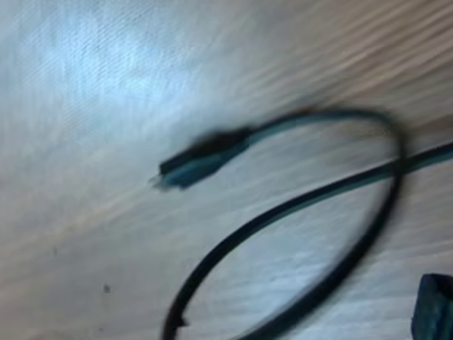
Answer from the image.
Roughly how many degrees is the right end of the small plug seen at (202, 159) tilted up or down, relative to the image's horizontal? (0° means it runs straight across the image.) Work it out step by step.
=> Ends: right (251, 132); left (153, 185)
Result: 29 degrees up
